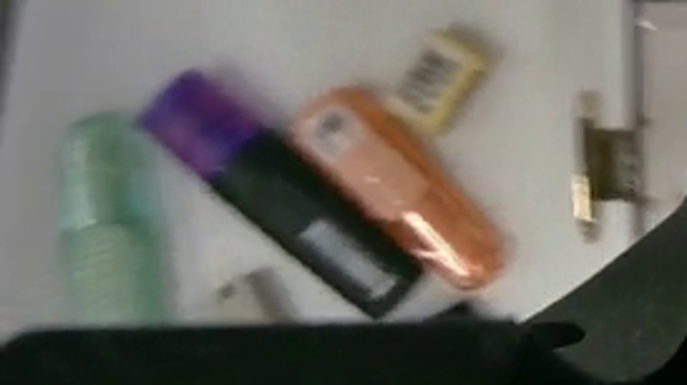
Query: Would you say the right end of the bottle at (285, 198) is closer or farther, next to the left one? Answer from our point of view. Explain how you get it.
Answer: Ends: right (400, 301); left (163, 89)
Axis, left to right (right, down, forward): [0.71, 0.69, -0.13]
Result: Closer
